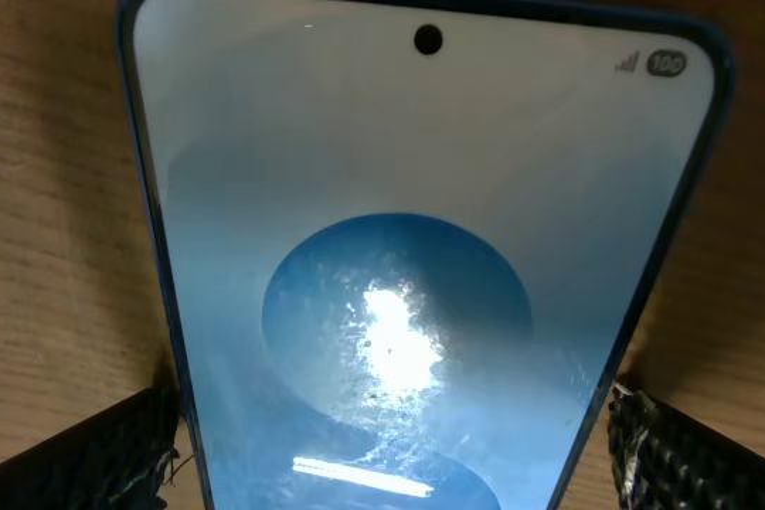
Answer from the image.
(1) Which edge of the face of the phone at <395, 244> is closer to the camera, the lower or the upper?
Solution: the upper edge
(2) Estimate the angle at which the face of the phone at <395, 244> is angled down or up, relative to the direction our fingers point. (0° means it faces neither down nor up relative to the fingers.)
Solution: 1 deg down
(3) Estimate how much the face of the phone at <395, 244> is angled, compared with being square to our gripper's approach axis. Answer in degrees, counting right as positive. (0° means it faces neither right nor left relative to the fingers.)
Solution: -1
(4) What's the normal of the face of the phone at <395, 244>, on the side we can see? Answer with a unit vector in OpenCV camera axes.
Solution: (-0.05, 0.45, -0.89)
